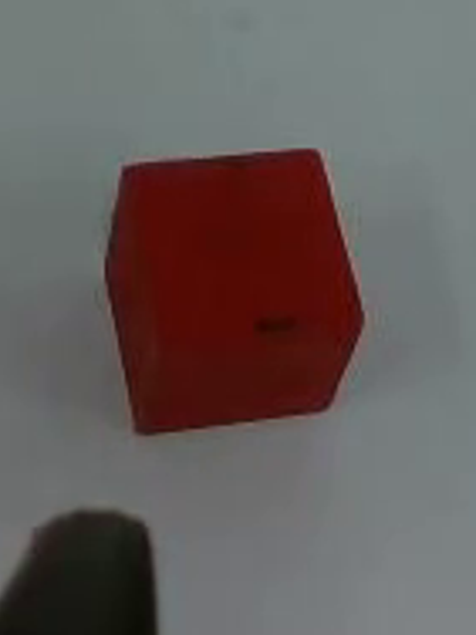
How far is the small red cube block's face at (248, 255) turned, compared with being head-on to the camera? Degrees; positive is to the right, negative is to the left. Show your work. Normal (right, down, forward): [0.11, -0.49, -0.87]
Result: 8
